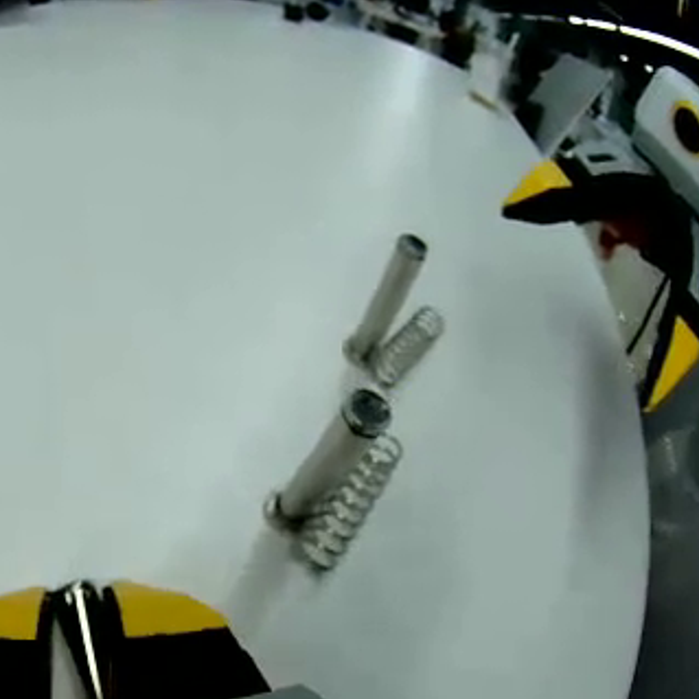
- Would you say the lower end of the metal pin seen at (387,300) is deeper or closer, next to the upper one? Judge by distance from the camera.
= Deeper.
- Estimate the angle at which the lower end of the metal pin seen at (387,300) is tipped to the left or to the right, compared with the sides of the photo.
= Left by 28 degrees.
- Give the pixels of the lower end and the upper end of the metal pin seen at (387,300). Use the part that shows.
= (353,361) and (417,237)
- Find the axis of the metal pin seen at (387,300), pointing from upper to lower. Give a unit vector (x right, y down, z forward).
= (-0.38, 0.63, 0.67)
